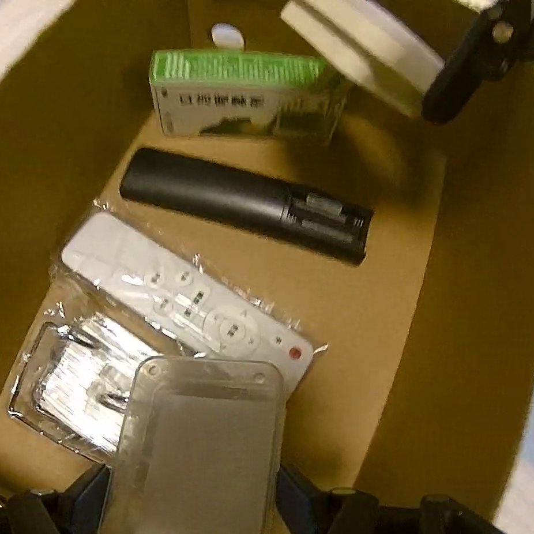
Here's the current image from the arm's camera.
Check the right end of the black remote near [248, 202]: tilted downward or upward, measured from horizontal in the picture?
Down.
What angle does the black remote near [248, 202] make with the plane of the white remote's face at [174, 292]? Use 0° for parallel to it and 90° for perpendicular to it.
7°.
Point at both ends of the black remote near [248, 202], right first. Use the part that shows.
[369, 242] and [123, 172]
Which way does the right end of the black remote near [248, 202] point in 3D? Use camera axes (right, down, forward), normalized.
[0.96, 0.29, 0.00]
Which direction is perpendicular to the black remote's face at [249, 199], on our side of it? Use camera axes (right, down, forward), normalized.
[0.11, -0.34, -0.93]
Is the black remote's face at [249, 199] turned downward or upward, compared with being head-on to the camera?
Up.
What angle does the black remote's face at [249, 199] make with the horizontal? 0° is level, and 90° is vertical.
1°.
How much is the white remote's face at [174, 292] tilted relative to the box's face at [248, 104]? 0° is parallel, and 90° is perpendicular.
87°.
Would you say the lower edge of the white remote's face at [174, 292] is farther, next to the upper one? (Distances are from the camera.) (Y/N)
N
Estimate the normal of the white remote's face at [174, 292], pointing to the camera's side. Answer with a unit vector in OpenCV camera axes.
[0.24, -0.40, -0.88]
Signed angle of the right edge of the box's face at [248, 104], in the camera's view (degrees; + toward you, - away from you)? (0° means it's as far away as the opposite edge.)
-1
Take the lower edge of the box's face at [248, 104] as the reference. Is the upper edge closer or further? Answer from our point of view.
Closer.
